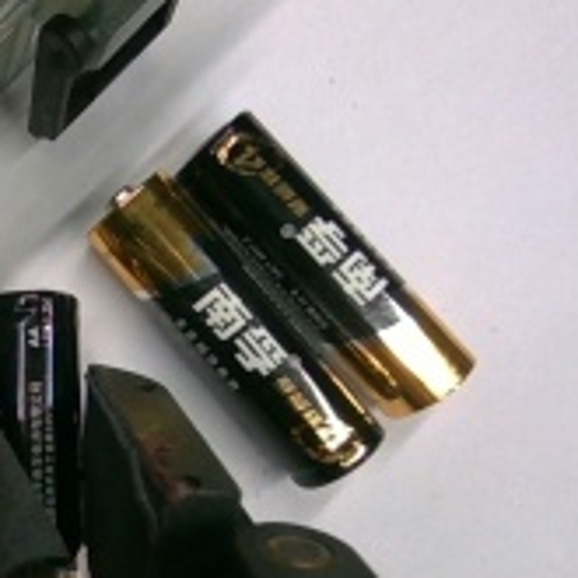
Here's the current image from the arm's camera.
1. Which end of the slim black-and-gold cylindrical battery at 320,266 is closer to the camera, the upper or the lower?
the upper end
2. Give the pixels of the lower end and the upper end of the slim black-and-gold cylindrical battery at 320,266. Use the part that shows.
442,398 and 205,143
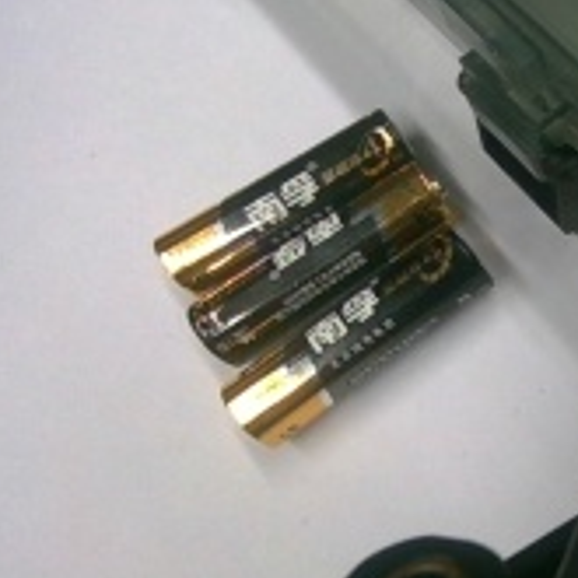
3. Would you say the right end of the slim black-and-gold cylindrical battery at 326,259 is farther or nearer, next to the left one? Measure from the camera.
nearer
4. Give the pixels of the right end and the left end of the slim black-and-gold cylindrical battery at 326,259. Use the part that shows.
435,182 and 204,344
